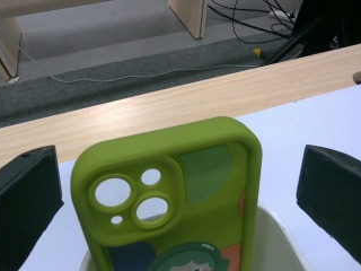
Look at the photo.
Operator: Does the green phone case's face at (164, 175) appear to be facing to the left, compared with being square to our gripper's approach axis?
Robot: no
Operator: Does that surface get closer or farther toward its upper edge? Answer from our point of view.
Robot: closer
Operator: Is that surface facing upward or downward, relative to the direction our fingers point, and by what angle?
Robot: down by 7 deg
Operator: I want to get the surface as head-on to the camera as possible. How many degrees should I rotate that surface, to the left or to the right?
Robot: turn it left by 20 deg
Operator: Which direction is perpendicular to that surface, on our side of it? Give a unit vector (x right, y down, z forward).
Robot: (0.34, 0.42, -0.84)
